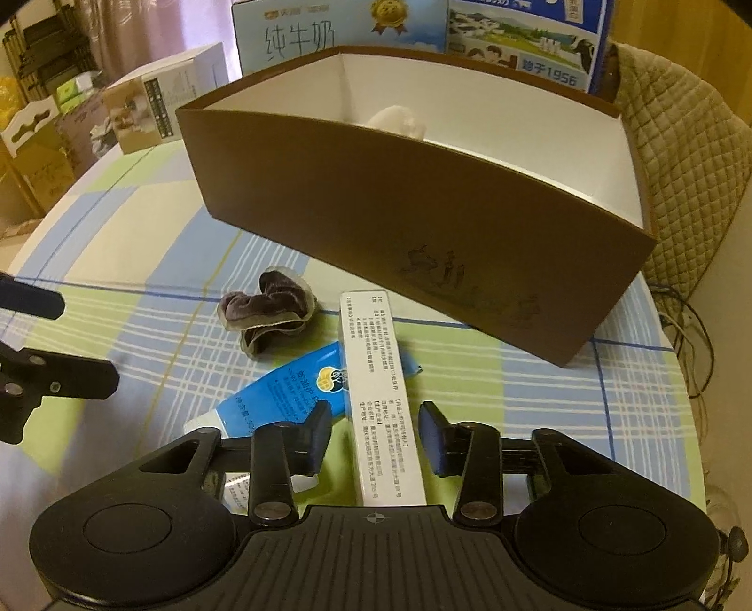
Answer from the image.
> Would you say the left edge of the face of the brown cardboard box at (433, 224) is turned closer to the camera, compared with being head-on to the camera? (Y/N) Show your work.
Normal (right, down, forward): x=-0.50, y=0.69, z=-0.52
Result: N
